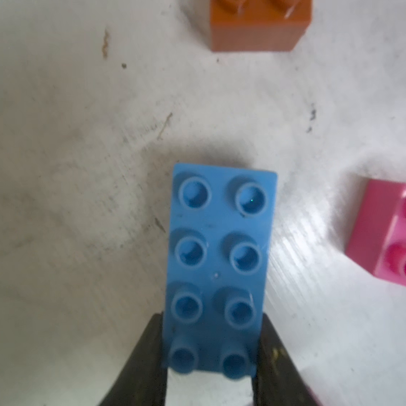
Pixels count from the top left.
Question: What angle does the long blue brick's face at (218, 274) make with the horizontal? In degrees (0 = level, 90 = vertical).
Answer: 1°

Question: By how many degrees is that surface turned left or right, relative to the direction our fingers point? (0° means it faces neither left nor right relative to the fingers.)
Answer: Left by 2°

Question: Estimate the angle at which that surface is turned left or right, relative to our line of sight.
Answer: 0°

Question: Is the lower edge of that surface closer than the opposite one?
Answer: No

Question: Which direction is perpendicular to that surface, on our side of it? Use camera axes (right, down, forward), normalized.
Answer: x=-0.06, y=0.17, z=-0.98

